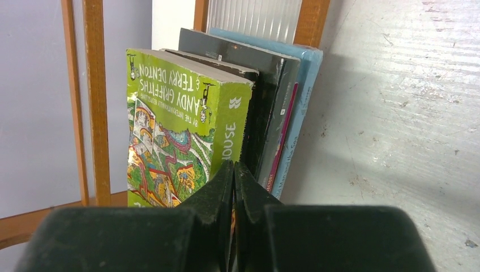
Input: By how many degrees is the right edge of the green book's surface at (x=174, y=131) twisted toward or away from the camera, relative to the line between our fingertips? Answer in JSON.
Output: {"direction": "toward", "degrees": 48}
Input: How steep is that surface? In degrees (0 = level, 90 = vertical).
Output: 5°
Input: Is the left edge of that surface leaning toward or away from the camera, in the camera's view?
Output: away
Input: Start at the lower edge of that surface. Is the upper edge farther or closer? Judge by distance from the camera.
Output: closer
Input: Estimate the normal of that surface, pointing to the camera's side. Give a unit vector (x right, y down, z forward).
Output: (-0.74, 0.15, -0.66)
